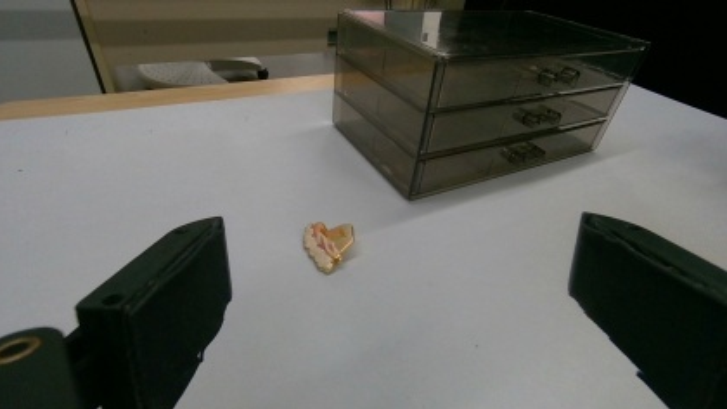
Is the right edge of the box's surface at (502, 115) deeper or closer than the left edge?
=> Deeper.
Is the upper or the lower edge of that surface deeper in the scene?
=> The lower edge.
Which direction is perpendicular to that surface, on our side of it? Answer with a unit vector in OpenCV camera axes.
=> [0.49, 0.55, -0.68]
